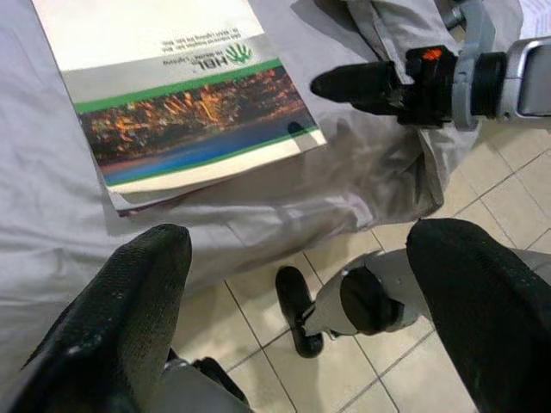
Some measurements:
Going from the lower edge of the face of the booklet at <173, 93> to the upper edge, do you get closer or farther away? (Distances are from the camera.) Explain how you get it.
Normal (right, down, forward): (0.30, -0.24, -0.92)
Result: farther away
